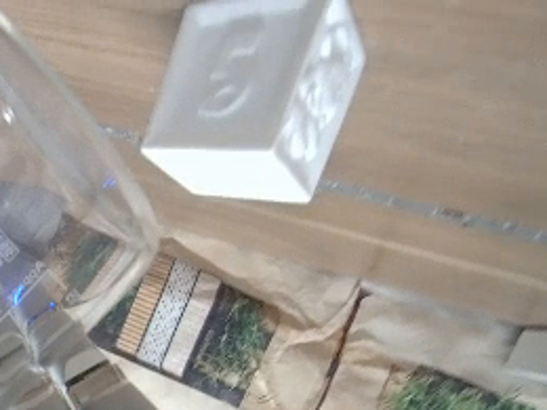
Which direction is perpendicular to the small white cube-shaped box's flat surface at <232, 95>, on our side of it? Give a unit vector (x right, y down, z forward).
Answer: (-0.24, -0.35, -0.91)
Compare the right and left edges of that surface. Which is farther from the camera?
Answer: left
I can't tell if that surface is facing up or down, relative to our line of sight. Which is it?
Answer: up
